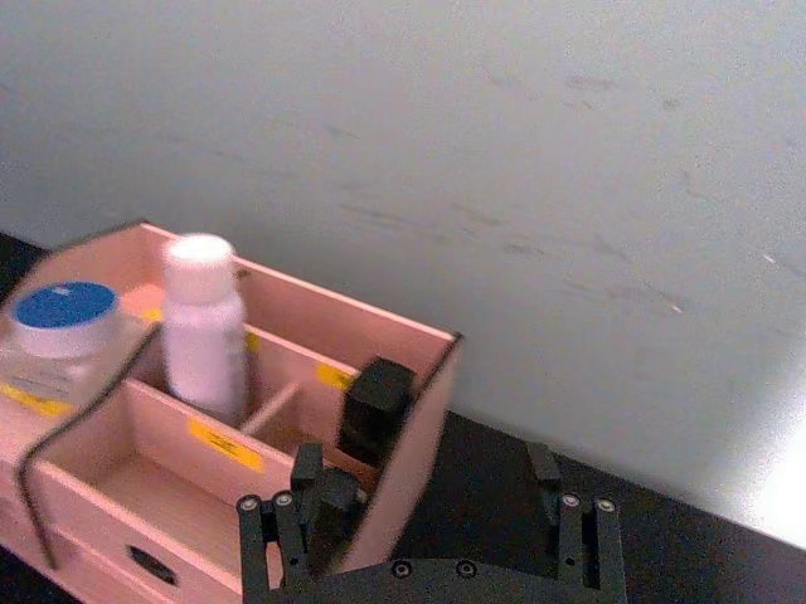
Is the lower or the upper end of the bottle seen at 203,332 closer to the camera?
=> the upper end
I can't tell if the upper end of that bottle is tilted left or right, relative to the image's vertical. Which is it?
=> left
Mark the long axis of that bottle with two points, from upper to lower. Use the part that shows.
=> 189,234 and 217,429
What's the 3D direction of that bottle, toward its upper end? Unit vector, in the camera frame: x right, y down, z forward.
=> [0.07, -0.88, -0.46]
